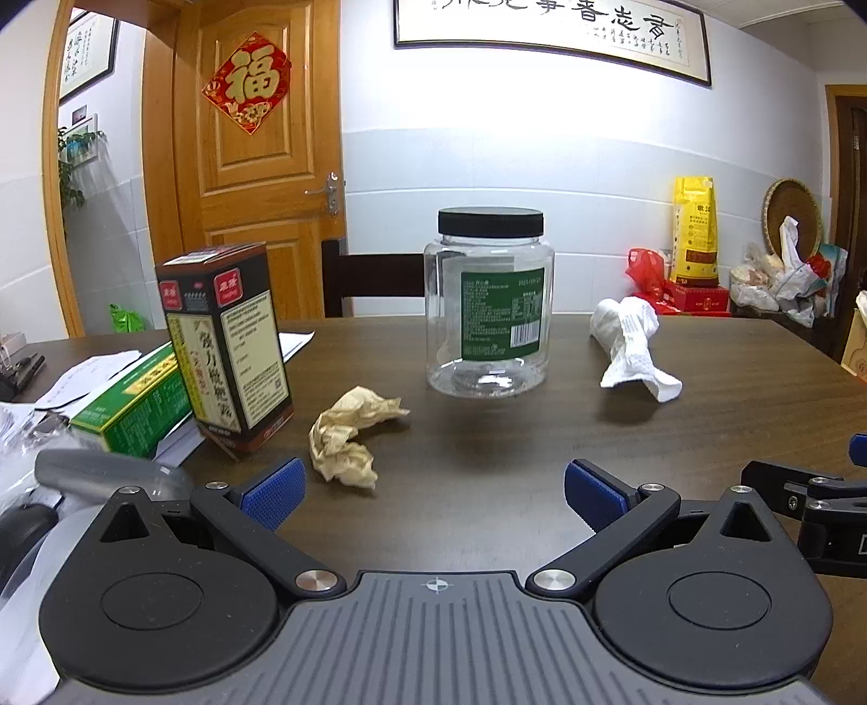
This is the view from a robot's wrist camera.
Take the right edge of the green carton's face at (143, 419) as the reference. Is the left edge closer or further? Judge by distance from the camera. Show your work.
Normal (right, down, forward): x=0.99, y=0.03, z=-0.13
Result: Closer.
